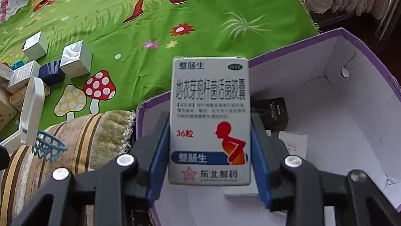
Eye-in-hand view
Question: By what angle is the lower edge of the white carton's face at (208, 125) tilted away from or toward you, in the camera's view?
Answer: 6° toward me

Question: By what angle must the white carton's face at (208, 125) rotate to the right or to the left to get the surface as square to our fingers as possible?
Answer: Turn it 4° to the right

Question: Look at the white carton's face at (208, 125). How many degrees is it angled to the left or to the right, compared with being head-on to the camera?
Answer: 3° to the left

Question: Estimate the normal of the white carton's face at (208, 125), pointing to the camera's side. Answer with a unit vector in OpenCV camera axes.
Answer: (-0.09, -0.15, -0.98)

